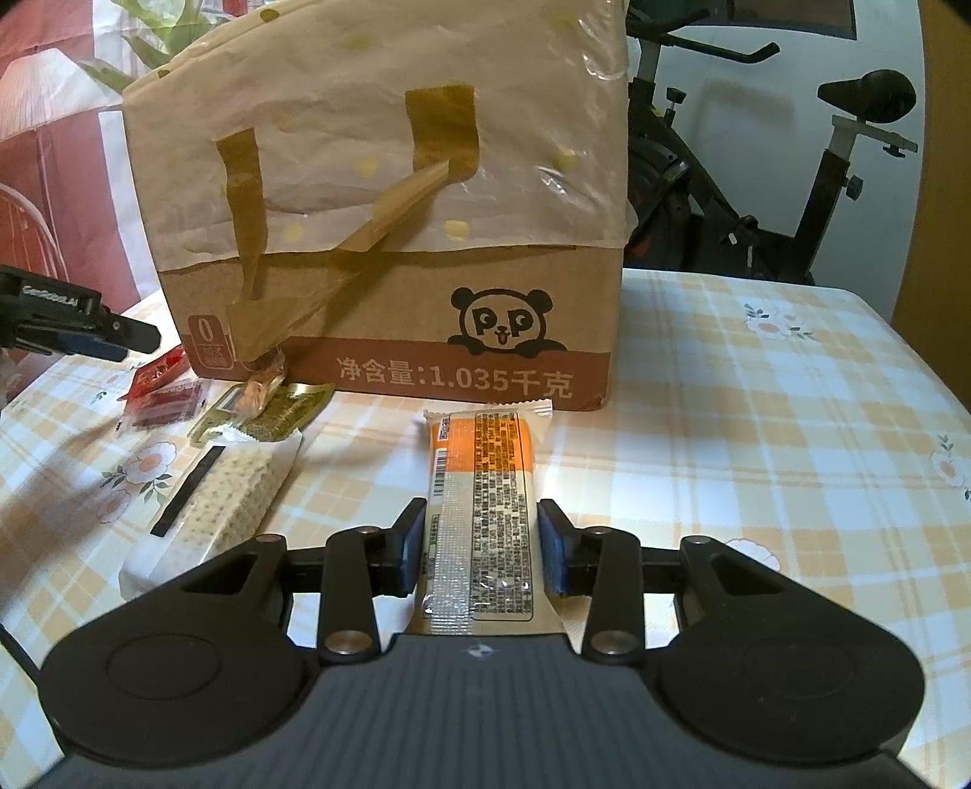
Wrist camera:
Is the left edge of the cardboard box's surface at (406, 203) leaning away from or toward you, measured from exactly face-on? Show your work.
Normal (right, down, forward): (-0.23, 0.57, -0.79)
Result: away from me

